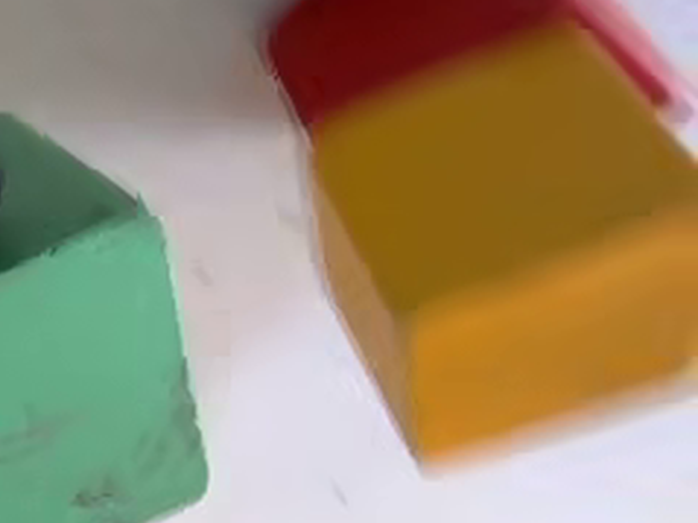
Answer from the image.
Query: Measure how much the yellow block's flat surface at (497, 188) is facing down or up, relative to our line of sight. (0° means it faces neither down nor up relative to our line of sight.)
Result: up by 41 degrees
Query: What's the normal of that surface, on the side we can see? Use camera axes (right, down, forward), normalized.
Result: x=-0.18, y=-0.62, z=-0.77
